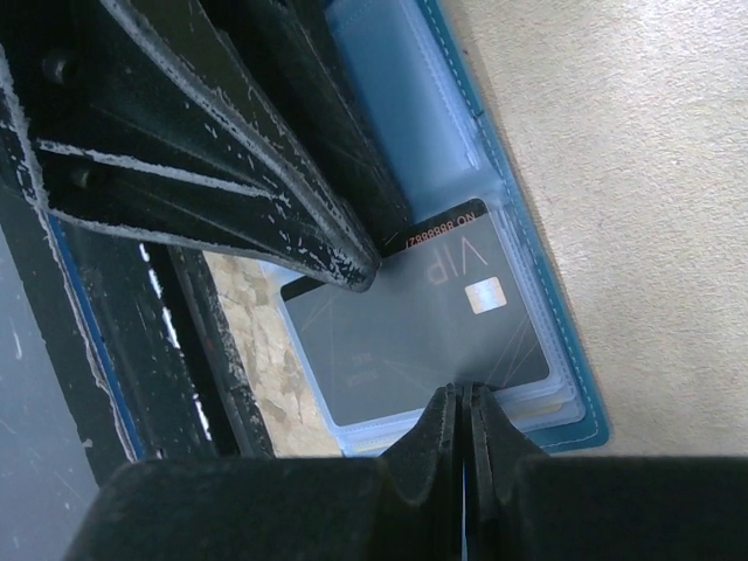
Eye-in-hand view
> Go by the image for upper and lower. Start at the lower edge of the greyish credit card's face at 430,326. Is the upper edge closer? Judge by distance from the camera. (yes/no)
Yes.
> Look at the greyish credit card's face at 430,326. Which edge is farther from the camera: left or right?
The left edge.
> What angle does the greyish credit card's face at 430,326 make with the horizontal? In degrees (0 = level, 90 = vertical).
7°.
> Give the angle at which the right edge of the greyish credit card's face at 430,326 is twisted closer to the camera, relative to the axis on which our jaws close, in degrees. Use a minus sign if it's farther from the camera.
20
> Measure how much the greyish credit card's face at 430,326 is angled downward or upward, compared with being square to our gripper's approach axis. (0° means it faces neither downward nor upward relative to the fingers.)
Upward by 31°.
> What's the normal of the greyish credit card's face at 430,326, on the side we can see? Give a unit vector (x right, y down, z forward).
x=-0.50, y=0.17, z=-0.85
